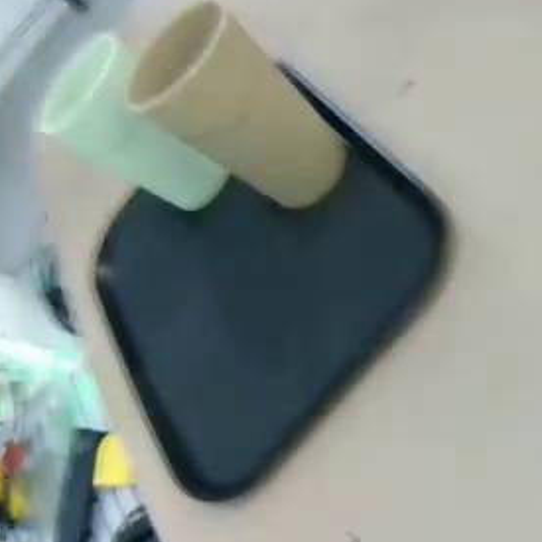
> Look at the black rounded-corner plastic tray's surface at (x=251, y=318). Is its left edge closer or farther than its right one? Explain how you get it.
Normal (right, down, forward): [-0.63, -0.41, -0.66]
Result: farther
